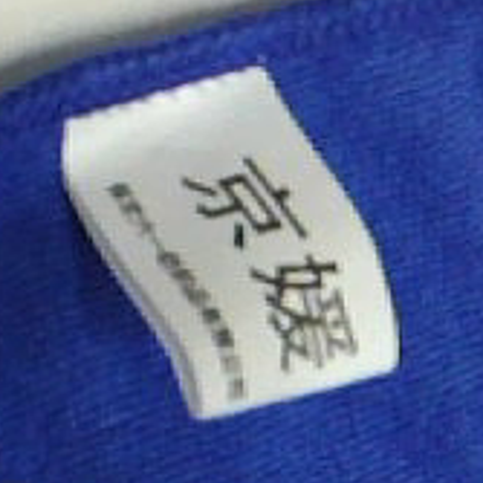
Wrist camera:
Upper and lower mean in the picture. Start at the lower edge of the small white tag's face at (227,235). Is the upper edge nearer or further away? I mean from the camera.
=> further away
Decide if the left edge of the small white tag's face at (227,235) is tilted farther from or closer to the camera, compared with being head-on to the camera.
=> closer
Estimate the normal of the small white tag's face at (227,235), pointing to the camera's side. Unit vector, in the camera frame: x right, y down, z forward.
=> x=0.43, y=-0.49, z=-0.76
